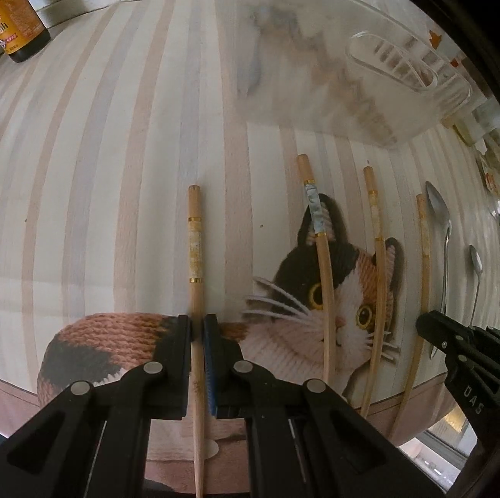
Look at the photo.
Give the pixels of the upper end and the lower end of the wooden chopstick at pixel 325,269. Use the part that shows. 301,154 and 328,386
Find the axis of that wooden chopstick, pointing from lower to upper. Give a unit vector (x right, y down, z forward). x=-0.13, y=-0.99, z=0.11
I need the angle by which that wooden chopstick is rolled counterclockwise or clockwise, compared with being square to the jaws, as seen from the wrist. 7 deg CCW
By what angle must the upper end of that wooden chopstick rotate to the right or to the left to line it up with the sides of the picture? turn it 7 deg right
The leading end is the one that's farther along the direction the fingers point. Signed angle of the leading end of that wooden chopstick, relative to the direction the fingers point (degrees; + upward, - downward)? 70
